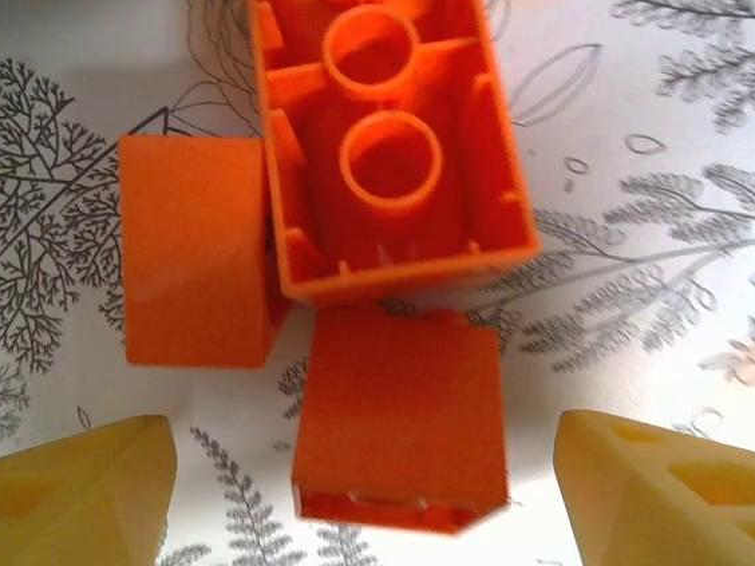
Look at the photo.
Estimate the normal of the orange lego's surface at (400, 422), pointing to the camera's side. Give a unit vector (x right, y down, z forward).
[0.13, -0.44, -0.89]
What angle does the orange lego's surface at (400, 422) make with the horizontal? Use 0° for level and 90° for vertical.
39°.
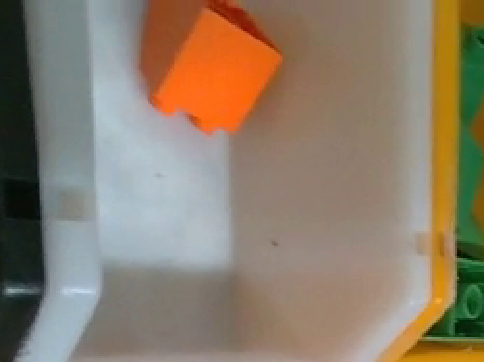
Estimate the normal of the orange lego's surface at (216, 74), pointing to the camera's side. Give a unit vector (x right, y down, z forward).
[0.32, 0.60, -0.73]
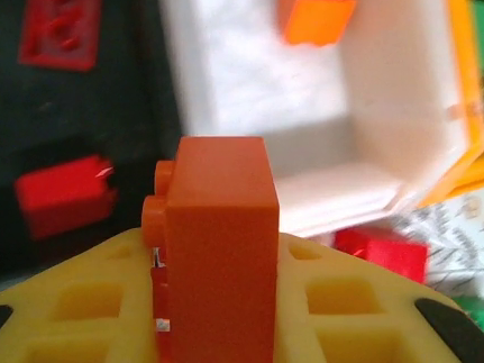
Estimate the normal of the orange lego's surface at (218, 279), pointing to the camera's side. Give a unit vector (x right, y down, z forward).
[0.07, 0.42, -0.91]
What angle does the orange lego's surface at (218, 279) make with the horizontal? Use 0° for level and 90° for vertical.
18°.
